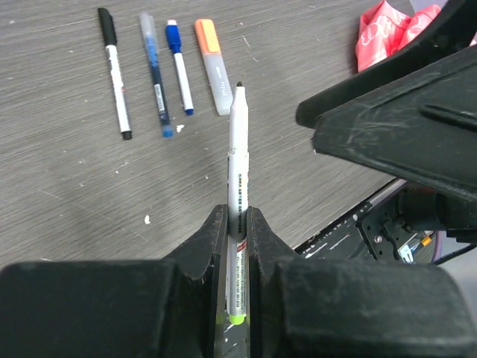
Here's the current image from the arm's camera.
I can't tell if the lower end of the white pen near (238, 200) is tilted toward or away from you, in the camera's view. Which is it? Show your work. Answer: Ends: lower (236, 324); upper (239, 82)
Axis, upper to lower (right, down, forward): x=-0.01, y=0.96, z=0.29
Result: away from me
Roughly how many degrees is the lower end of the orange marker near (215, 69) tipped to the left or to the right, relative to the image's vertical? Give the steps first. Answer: Ends: lower (228, 114); upper (201, 18)
Result: 15 deg to the right
